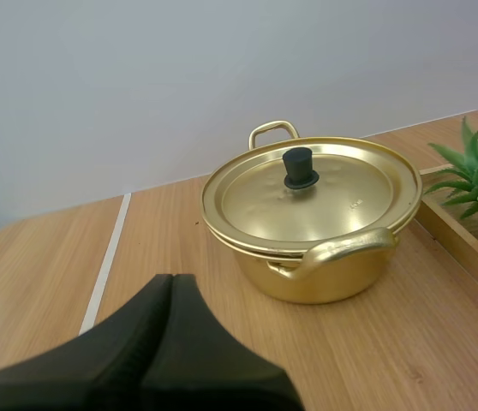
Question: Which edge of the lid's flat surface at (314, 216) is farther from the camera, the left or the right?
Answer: left

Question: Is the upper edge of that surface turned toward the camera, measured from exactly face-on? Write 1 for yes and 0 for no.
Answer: 0

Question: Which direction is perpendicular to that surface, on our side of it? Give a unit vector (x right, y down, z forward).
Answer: [-0.21, -0.82, -0.52]

